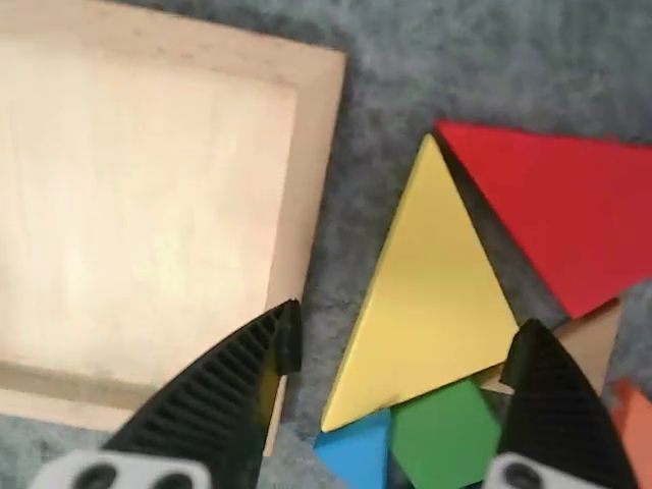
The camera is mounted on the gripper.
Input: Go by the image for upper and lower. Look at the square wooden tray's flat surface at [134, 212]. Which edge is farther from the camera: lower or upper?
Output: The lower edge
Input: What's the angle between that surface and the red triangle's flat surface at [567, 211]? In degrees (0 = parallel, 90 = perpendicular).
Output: 2°
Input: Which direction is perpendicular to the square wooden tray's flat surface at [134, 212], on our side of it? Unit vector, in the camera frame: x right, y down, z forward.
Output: [-0.02, 0.36, -0.93]
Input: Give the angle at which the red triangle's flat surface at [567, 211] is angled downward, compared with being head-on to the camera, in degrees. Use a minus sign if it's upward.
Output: 17
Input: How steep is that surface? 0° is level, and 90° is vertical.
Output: 2°
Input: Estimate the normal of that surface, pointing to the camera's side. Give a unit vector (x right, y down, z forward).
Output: [-0.02, 0.33, -0.94]
